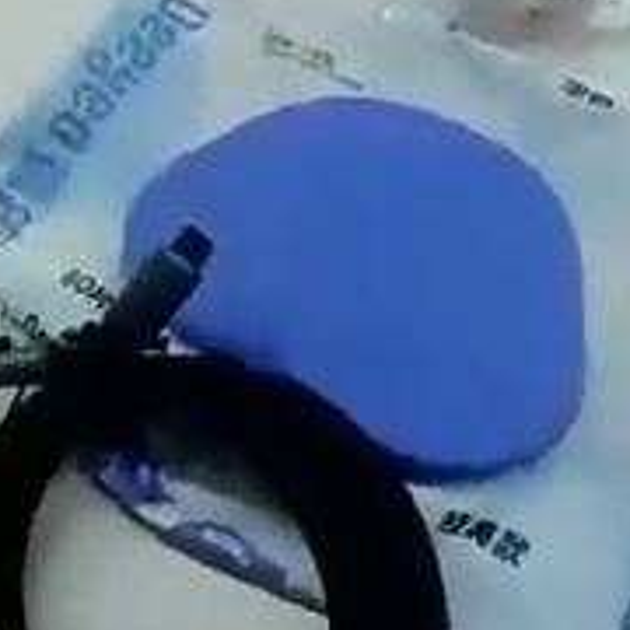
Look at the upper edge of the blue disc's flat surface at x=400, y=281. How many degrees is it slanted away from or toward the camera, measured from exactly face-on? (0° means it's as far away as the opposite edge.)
Away by 29 deg.

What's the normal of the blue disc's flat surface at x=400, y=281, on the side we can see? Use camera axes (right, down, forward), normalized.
x=-0.22, y=-0.45, z=-0.87

